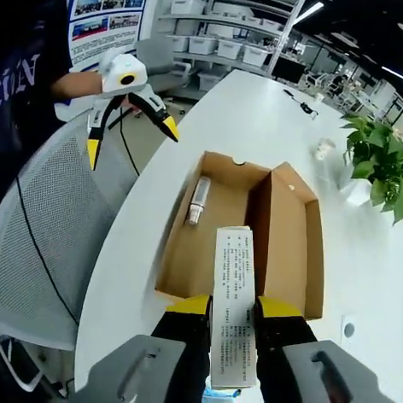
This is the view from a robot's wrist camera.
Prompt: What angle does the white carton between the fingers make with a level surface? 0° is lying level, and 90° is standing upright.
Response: 1 deg

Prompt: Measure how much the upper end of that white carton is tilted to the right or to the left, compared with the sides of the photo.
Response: 0 deg

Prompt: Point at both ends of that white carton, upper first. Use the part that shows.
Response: x=234, y=227 and x=234, y=388

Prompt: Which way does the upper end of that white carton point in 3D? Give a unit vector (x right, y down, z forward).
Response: [0.10, -0.81, 0.58]

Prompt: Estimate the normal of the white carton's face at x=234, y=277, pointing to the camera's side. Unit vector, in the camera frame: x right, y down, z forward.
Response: [-0.06, -0.65, -0.76]

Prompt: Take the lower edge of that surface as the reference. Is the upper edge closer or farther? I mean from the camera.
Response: Farther

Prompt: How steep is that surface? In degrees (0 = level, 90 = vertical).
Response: 11 deg

